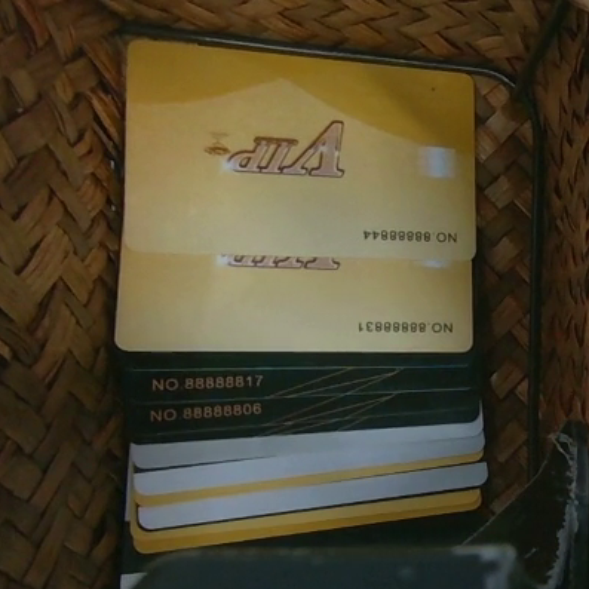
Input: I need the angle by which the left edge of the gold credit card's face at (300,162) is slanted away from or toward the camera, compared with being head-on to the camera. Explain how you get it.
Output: Normal (right, down, forward): x=-0.21, y=-0.07, z=-0.97
Result: Away by 11°.
